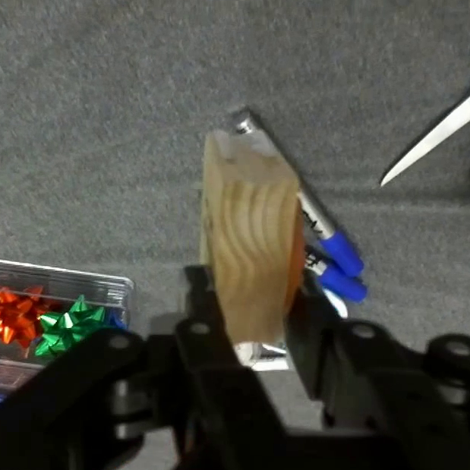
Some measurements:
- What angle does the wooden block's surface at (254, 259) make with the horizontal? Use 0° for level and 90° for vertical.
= 28 degrees
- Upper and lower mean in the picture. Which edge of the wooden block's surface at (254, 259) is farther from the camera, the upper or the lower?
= lower
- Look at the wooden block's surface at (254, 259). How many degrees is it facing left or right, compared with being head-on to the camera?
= 8 degrees right
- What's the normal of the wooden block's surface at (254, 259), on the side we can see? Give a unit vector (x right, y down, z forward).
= (0.11, 0.15, -0.98)
